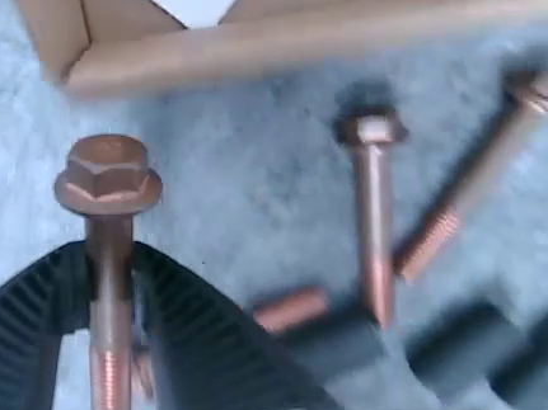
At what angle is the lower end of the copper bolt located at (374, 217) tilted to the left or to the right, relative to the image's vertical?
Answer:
Right by 3 degrees.
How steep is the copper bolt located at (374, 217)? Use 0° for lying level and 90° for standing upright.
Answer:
6 degrees.
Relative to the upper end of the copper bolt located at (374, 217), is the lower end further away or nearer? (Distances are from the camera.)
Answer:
Further away.
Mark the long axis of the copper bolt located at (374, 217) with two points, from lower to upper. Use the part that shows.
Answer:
(380, 326) and (369, 111)
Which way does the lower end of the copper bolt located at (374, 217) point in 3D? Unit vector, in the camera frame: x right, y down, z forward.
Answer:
x=0.10, y=0.88, z=0.46
